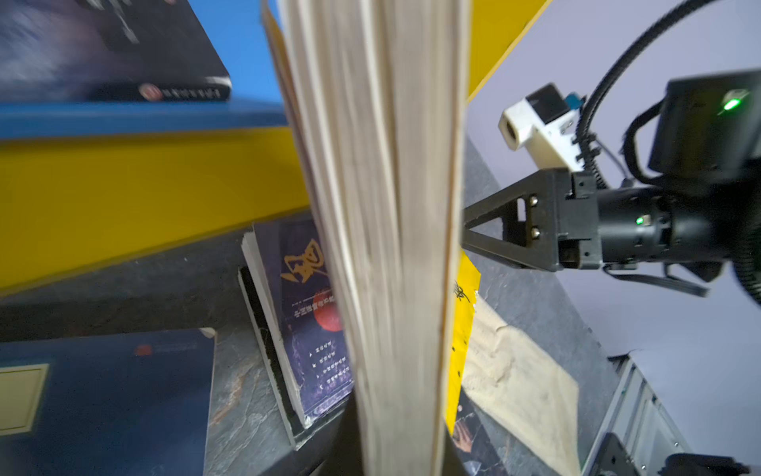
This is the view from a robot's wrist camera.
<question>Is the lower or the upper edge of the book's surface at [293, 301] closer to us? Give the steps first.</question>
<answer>Normal (right, down, forward): [0.57, -0.36, -0.74]
Result: Lower</answer>
